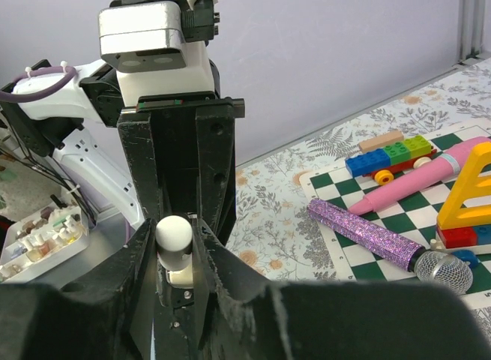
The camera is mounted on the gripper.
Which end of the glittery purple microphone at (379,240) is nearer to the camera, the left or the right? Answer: the right end
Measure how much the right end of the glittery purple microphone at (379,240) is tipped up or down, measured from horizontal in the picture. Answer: down by 27°
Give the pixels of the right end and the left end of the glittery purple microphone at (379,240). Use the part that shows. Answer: (470,286) and (308,204)
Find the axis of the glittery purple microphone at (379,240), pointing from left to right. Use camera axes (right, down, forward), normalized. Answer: x=0.57, y=0.31, z=-0.76
